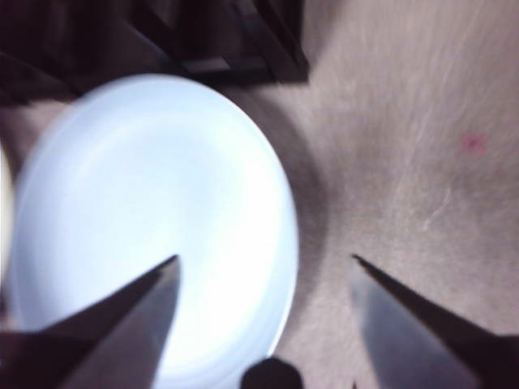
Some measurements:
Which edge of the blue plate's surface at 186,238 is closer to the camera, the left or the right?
The right edge.
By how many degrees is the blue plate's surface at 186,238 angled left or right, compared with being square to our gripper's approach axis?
Left by 25 degrees.
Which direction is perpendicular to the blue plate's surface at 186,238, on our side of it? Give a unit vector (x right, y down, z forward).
x=-0.38, y=-0.10, z=-0.92
